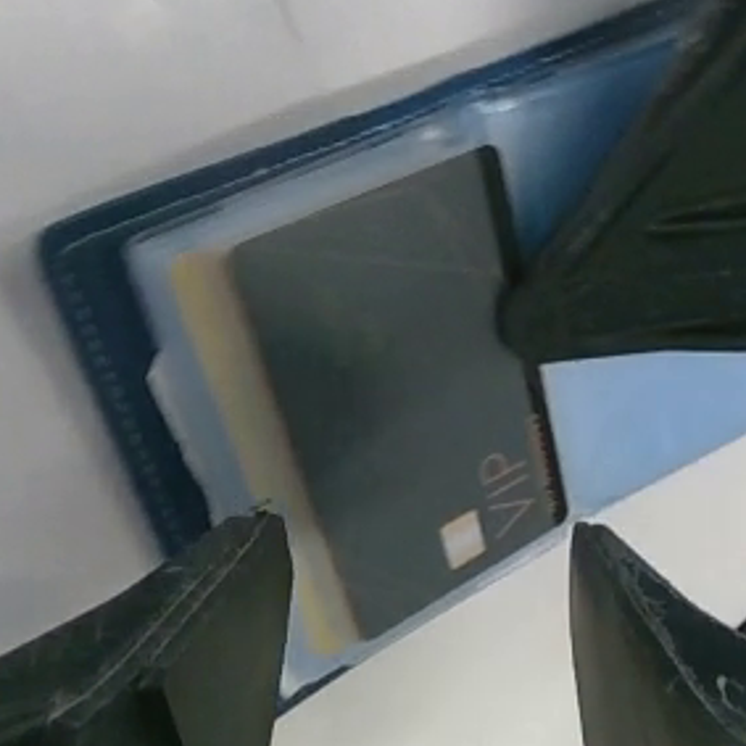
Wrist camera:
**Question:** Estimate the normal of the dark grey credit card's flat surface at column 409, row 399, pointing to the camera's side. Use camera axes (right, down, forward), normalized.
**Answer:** (0.46, 0.25, -0.85)

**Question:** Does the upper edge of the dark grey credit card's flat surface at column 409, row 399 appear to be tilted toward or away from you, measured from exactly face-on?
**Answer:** toward

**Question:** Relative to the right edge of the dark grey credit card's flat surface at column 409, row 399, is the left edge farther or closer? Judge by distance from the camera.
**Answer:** closer

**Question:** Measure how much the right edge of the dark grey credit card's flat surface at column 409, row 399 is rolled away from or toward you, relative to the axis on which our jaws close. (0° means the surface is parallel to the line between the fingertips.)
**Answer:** 33 degrees away

